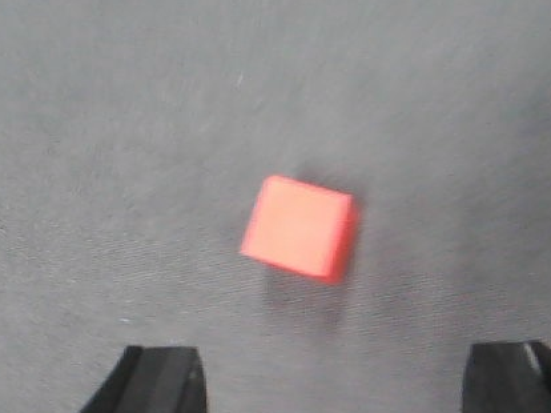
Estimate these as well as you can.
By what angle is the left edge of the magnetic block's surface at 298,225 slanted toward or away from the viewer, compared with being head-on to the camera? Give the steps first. Normal (right, down, forward): [-0.23, -0.25, -0.94]
Result: 11 deg away
